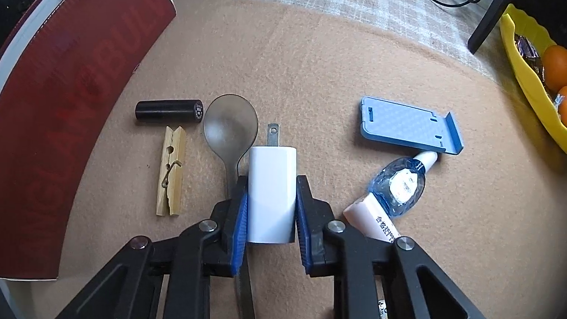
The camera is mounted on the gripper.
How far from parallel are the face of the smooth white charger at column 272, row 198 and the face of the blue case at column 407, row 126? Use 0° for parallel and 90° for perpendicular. 21 degrees
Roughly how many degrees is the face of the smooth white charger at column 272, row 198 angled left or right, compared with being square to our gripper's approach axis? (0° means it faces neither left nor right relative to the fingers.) 2 degrees left
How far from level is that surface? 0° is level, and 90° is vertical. 6 degrees
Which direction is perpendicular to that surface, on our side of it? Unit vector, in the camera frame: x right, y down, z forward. [0.03, -0.17, -0.99]
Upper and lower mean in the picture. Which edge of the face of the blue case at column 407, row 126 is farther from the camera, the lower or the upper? upper
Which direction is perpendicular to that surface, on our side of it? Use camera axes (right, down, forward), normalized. [0.01, -0.50, -0.86]
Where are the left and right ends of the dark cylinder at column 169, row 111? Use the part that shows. column 135, row 112 and column 203, row 111
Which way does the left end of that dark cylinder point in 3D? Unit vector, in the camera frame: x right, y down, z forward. [-1.00, -0.02, 0.02]
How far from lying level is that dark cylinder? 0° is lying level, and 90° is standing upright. 1 degree
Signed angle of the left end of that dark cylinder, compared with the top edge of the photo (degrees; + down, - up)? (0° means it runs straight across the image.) 0
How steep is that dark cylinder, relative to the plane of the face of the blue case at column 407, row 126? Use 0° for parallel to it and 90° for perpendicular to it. 1 degree
